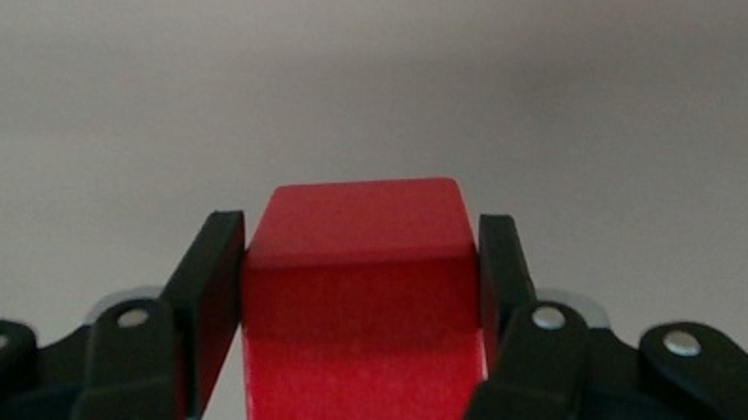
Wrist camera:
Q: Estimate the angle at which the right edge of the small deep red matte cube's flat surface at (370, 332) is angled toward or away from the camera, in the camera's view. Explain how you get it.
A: Normal (right, down, forward): x=-0.01, y=0.32, z=-0.95
Result: 1 degree toward the camera
